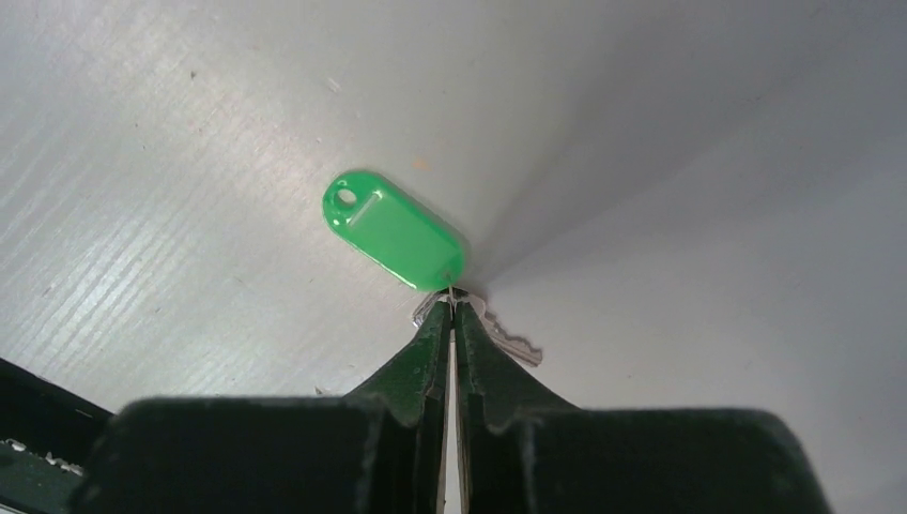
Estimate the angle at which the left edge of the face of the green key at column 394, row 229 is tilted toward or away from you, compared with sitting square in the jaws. toward by 1 deg
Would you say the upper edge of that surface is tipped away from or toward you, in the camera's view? toward
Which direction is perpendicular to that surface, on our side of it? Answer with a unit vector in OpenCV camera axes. x=0.02, y=0.52, z=-0.85
